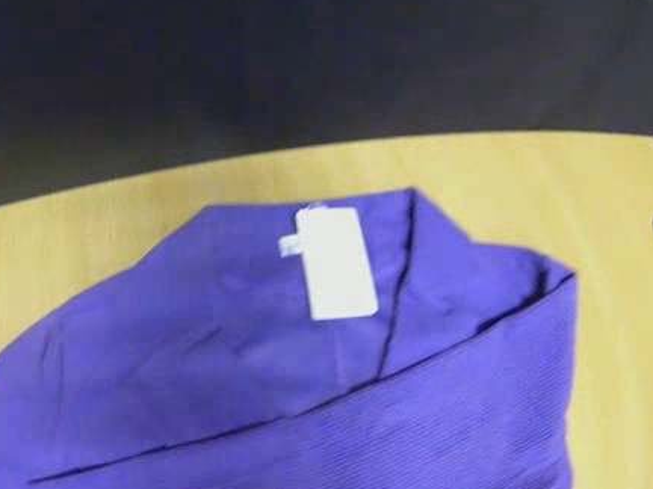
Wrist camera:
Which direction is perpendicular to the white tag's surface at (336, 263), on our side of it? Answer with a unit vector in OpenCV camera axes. [0.13, -0.46, -0.88]
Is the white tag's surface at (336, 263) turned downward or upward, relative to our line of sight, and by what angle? upward by 26 degrees
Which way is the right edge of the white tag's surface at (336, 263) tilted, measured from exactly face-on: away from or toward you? away from me
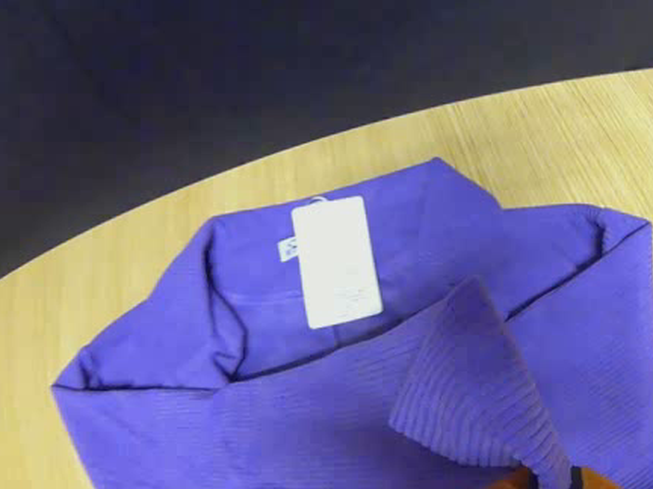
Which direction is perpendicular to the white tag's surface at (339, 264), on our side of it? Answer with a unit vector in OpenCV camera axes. [-0.33, -0.42, -0.84]
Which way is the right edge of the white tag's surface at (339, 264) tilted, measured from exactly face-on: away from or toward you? toward me
